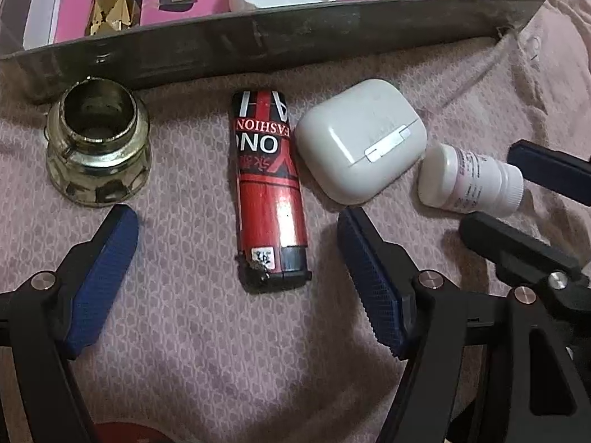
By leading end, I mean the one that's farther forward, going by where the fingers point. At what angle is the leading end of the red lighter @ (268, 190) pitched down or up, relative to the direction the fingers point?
43 deg up
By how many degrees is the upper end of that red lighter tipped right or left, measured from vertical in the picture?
5 deg left
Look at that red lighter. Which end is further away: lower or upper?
the upper end
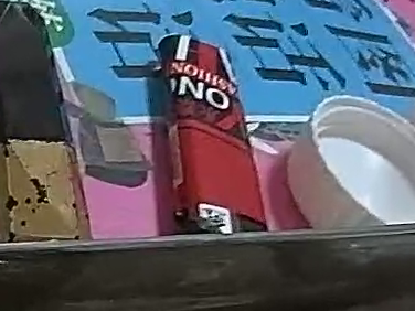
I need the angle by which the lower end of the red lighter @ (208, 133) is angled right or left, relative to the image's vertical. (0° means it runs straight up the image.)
12 deg right
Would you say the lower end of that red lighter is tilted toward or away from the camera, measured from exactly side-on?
toward the camera
